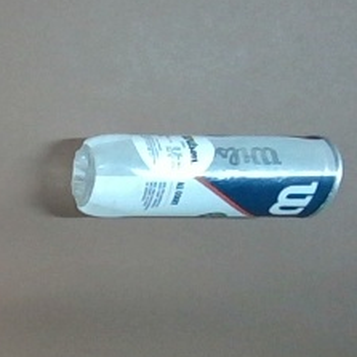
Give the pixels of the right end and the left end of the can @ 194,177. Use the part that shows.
340,177 and 72,176
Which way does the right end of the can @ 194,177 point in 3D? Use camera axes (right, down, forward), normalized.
[0.89, 0.03, 0.46]
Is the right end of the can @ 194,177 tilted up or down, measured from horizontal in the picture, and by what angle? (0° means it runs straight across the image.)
0 degrees
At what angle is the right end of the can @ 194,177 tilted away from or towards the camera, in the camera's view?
29 degrees away from the camera
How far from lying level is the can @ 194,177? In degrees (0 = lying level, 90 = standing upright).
1 degree
